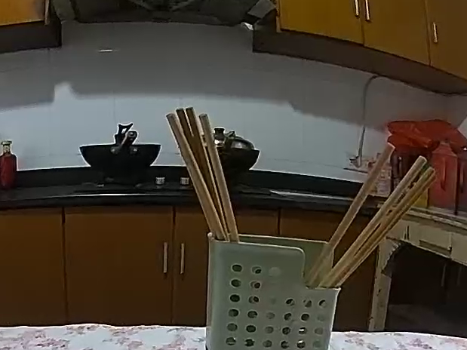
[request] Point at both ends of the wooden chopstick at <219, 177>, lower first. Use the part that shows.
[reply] <234, 242> and <202, 114>
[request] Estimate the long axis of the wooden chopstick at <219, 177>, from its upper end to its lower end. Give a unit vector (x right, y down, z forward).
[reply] x=0.20, y=0.93, z=0.30
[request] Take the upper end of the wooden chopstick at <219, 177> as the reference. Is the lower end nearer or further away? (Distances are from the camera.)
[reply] Further away.
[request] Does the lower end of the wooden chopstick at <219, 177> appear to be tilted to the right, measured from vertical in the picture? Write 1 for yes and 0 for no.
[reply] 1
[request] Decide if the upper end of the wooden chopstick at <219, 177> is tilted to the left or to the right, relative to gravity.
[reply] Left.
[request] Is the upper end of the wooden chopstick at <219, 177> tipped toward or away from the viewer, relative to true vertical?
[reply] Toward.
